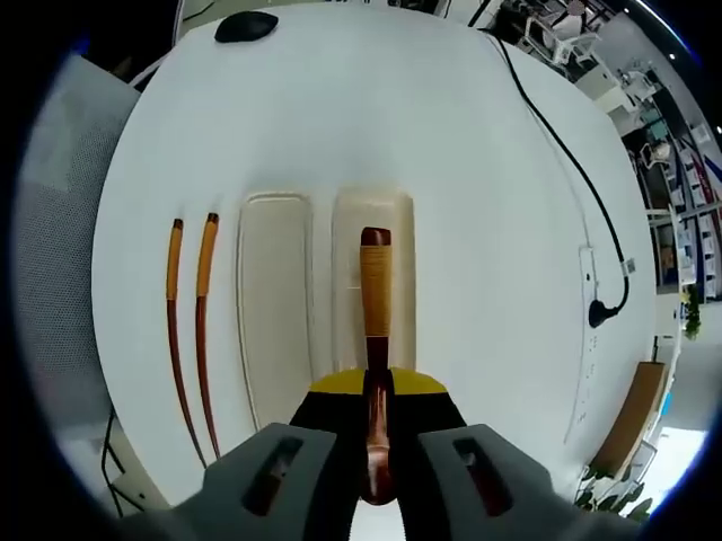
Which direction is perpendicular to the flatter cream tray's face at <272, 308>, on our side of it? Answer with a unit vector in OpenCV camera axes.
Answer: [0.12, -0.09, -0.99]
